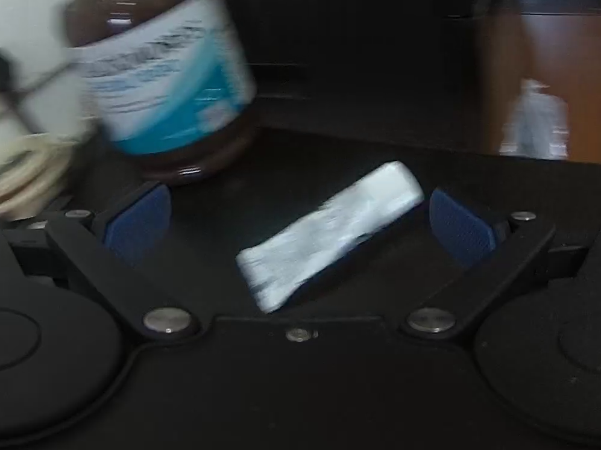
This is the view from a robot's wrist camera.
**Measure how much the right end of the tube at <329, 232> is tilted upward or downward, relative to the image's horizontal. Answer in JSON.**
{"direction": "up", "degrees": 35}

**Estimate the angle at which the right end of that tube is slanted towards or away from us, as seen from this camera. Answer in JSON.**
{"direction": "towards", "degrees": 5}

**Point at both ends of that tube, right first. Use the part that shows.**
<411, 172> and <245, 288>

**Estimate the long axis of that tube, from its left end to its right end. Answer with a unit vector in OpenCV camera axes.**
(0.81, -0.57, -0.12)

